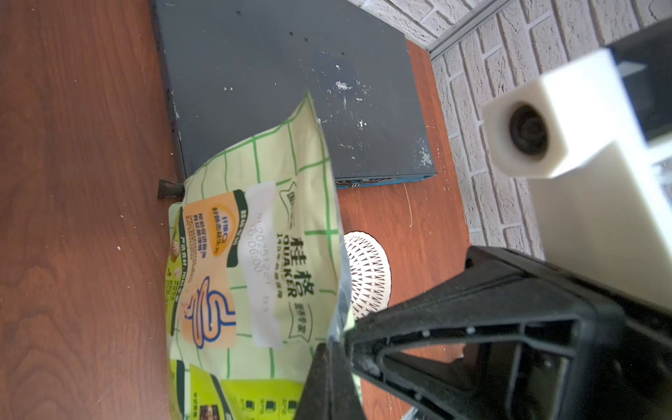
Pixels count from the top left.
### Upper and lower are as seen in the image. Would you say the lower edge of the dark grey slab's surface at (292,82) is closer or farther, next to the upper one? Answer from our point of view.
Closer.

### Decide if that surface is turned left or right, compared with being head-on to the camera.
Right.

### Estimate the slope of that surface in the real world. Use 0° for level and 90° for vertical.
0 deg.

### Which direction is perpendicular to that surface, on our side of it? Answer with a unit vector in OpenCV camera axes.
(0.60, -0.19, -0.78)

